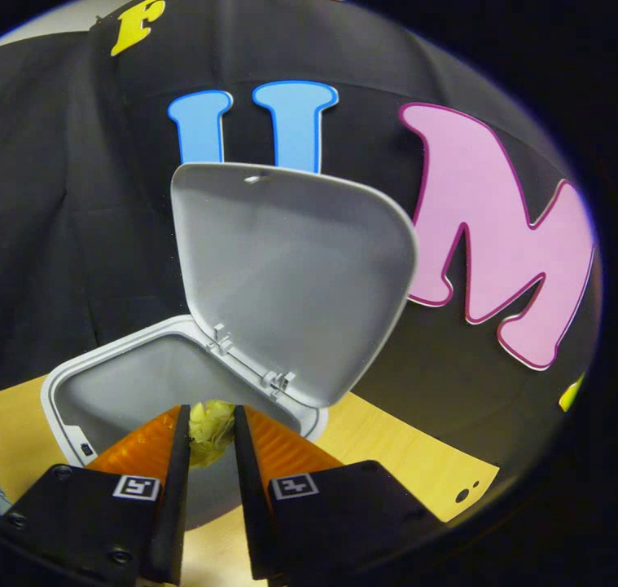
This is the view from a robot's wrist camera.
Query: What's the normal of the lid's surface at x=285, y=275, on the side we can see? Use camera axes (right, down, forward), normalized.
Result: [-0.50, 0.38, -0.78]
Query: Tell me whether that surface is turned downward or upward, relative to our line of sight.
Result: Downward
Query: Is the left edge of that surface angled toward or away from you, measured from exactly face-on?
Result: Away from me
